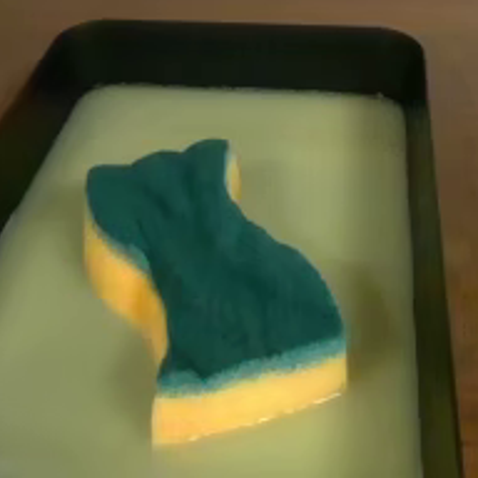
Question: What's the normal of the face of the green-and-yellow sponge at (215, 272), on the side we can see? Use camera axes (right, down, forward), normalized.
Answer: x=-0.03, y=-0.71, z=-0.71

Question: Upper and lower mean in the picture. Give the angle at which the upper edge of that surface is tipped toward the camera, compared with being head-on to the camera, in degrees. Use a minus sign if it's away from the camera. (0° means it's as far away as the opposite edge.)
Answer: -43

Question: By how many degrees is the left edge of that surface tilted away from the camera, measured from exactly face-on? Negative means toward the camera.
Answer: 3

